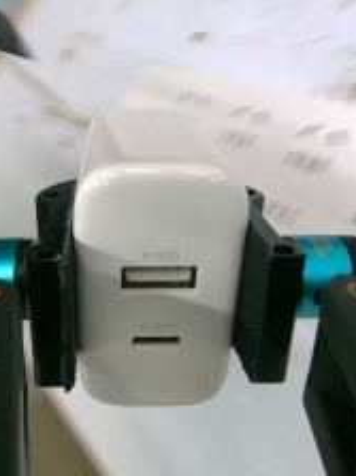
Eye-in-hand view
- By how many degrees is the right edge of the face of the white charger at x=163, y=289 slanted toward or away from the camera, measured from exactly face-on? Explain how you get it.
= Normal (right, down, forward): (0.15, 0.36, -0.92)
Result: 8° away from the camera.
